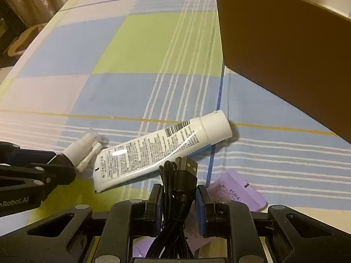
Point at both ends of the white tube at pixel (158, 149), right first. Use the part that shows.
(228, 121) and (89, 176)
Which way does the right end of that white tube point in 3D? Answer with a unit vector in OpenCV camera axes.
(0.90, -0.37, -0.22)
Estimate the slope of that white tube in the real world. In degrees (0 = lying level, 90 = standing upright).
12°.
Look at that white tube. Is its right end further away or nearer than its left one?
Nearer.
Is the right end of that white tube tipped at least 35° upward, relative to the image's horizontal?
No.
